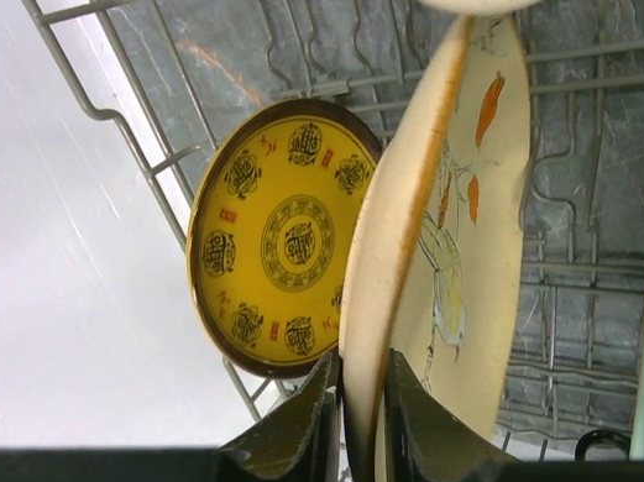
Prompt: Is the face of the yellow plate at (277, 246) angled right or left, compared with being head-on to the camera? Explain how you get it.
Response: Normal (right, down, forward): [0.70, 0.14, -0.70]
Result: right

